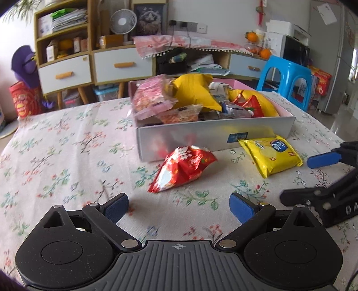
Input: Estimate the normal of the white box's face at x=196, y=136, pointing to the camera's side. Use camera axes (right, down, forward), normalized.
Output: [0.27, 0.60, -0.75]
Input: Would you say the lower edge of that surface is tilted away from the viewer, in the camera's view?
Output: yes
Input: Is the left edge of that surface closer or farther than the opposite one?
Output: closer
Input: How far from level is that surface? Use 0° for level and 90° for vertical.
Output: 89 degrees
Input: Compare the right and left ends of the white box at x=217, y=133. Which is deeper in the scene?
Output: the right end
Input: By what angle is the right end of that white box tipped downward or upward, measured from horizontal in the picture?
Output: upward by 7 degrees
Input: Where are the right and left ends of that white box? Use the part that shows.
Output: x=296, y=125 and x=137, y=144
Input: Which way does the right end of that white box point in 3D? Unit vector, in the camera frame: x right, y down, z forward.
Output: [0.96, -0.14, 0.25]
